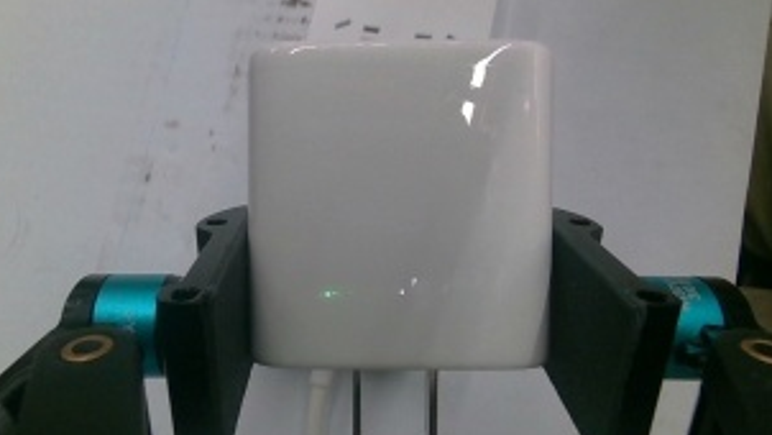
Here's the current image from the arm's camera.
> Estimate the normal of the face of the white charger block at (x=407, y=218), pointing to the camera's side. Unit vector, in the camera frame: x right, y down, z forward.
x=0.02, y=0.06, z=-1.00
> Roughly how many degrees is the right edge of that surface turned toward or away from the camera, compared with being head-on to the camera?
Away by 3 degrees
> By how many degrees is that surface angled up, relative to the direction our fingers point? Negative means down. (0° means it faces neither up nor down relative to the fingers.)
12
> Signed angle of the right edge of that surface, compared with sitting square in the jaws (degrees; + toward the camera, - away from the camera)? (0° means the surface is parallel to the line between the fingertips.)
3
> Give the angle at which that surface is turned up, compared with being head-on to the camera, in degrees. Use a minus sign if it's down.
-3
